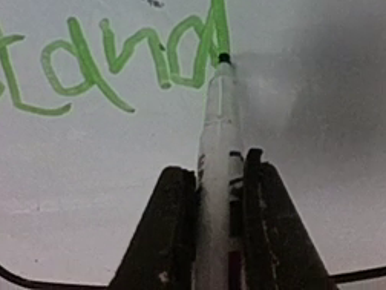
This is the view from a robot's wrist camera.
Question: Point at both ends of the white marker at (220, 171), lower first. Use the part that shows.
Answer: (218, 289) and (221, 54)

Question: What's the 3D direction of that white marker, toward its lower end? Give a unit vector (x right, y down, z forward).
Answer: [-0.05, 0.52, -0.85]

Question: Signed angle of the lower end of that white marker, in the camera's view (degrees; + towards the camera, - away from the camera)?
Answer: 60

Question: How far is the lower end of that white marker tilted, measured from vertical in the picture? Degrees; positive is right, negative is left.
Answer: -1

